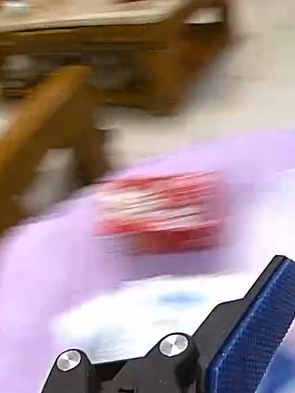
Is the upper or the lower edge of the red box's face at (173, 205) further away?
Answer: The upper edge
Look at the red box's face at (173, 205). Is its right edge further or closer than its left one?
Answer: Closer
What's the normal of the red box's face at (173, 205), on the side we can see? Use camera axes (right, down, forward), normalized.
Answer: (-0.23, -0.60, -0.77)
